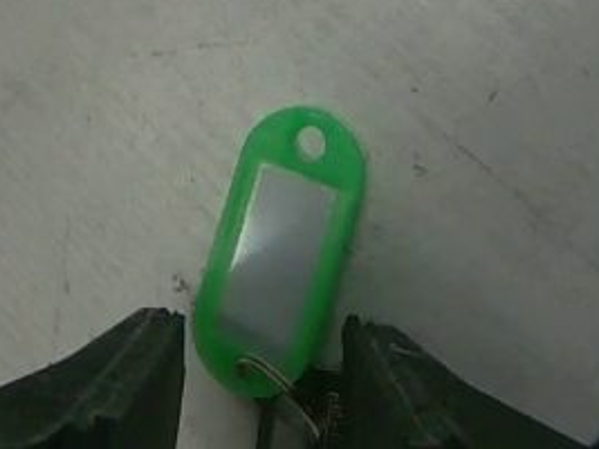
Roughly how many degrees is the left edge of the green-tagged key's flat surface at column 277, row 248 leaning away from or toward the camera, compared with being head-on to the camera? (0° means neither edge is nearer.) away by 7°
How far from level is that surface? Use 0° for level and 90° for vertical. 15°
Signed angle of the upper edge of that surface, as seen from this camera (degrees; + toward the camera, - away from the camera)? 5
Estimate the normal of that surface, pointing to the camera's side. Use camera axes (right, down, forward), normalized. x=-0.09, y=0.06, z=-0.99
